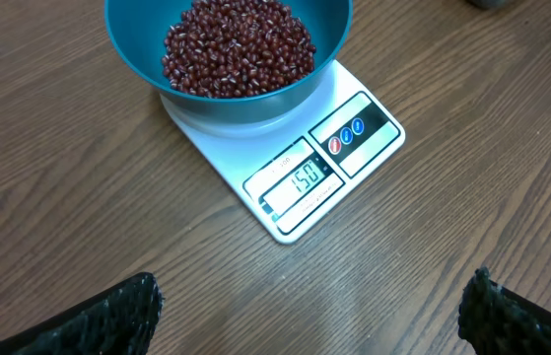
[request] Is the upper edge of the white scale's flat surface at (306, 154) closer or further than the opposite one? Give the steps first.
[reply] Normal (right, down, forward): [0.00, -0.26, -0.96]
Result: further
